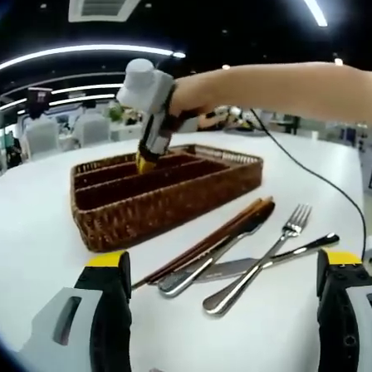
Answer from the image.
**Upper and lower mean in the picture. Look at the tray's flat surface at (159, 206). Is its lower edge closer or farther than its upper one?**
farther

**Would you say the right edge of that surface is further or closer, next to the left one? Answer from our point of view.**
further

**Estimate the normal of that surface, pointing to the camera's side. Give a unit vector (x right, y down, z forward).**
(0.57, 0.22, -0.79)

